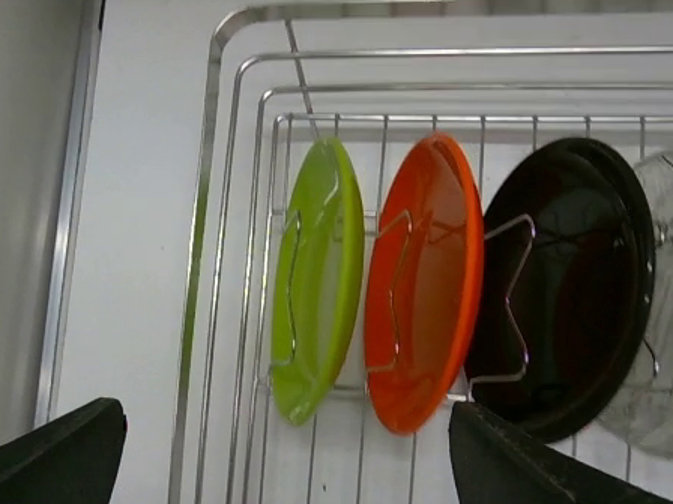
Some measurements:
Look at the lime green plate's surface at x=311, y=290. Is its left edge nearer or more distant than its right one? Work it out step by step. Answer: Normal (right, down, forward): (-0.94, -0.13, -0.33)
Result: more distant
